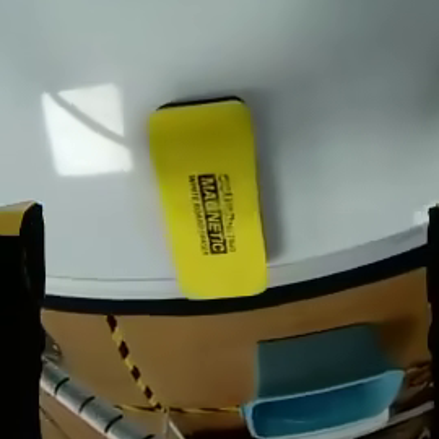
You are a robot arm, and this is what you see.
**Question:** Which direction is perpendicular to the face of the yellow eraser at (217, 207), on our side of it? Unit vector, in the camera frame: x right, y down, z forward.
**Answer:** x=-0.05, y=0.45, z=-0.89

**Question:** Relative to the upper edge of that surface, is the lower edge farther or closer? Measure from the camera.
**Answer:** farther

